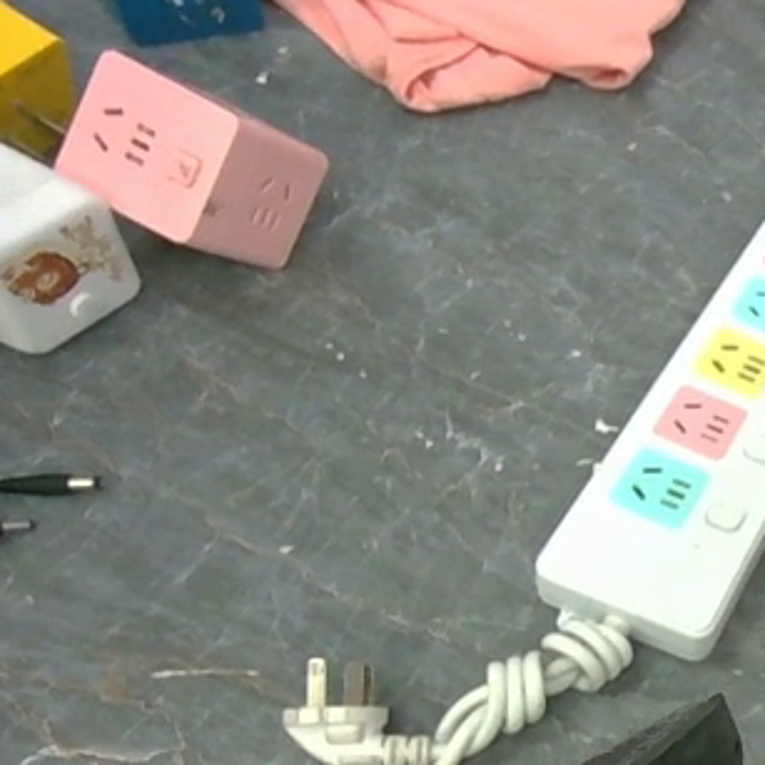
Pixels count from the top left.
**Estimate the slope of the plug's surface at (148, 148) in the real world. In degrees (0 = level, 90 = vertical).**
37 degrees.

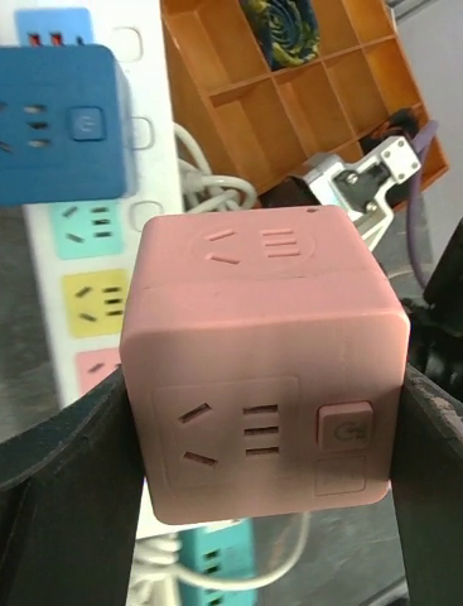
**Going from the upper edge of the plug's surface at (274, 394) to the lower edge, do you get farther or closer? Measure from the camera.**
Farther.

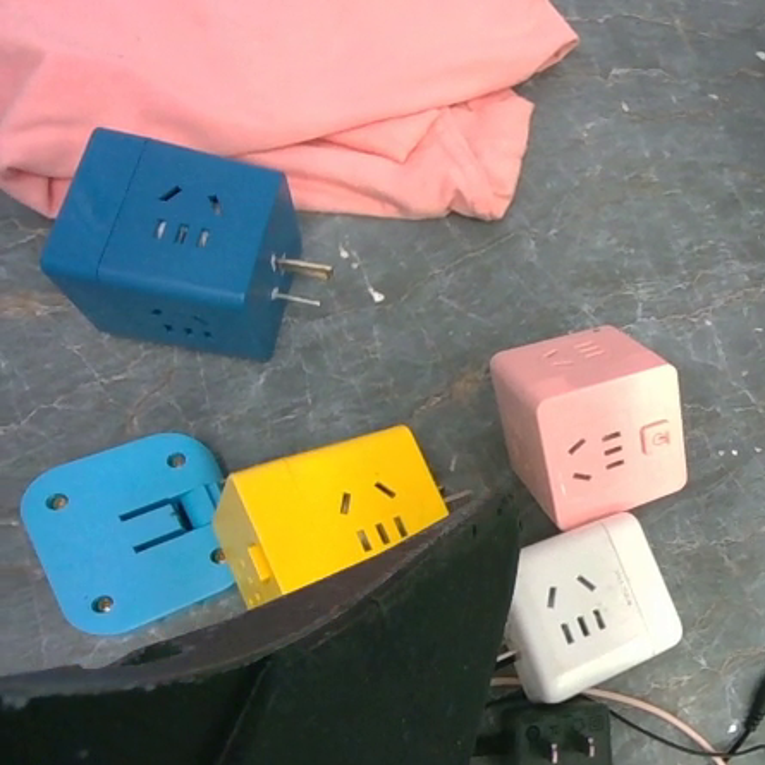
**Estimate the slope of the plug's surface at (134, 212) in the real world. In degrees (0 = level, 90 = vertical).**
0 degrees.

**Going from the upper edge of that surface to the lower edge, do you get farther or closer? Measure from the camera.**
Closer.

